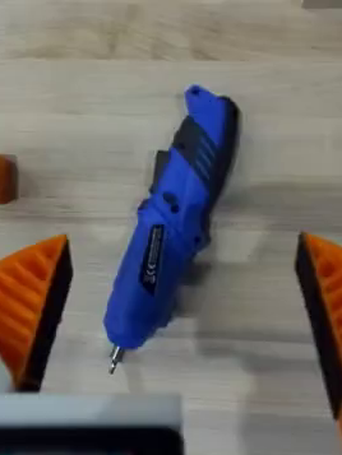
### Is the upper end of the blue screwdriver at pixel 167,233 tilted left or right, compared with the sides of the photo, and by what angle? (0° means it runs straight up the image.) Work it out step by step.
Ends: upper 224,96; lower 110,372
Result: 22° right

